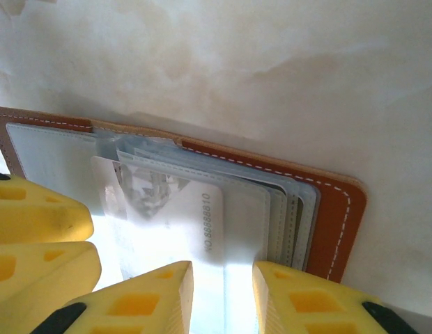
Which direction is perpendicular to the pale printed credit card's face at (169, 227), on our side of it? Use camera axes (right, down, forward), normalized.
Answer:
x=-0.45, y=0.42, z=-0.79
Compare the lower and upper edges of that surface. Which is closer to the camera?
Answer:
Upper
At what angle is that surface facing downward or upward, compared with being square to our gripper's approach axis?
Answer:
3° down
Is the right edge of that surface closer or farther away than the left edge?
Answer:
Closer
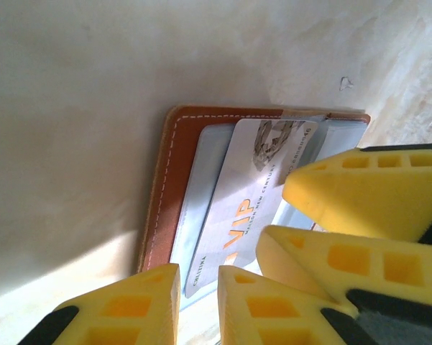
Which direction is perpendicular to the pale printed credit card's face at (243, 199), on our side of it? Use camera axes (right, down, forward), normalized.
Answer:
x=0.65, y=0.47, z=-0.60
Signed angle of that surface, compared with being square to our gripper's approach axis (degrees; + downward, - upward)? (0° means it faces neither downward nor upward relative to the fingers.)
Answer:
11
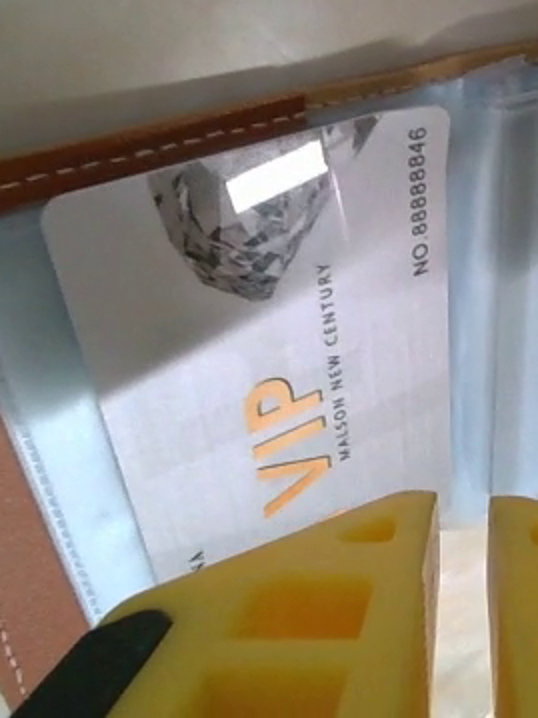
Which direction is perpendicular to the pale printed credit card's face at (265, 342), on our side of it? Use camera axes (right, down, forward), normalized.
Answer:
x=0.36, y=0.52, z=-0.77
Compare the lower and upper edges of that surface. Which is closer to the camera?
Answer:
Upper
